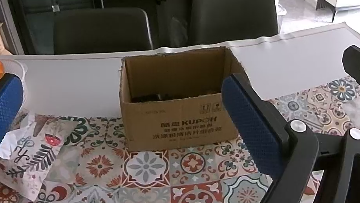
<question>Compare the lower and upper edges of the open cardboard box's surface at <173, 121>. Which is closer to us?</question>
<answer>the upper edge</answer>
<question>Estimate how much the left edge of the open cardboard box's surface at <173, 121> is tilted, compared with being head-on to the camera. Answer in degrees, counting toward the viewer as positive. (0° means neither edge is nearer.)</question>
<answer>9</answer>
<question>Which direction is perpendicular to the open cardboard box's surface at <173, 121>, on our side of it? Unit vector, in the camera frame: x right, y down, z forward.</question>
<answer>(0.13, 0.70, -0.70)</answer>
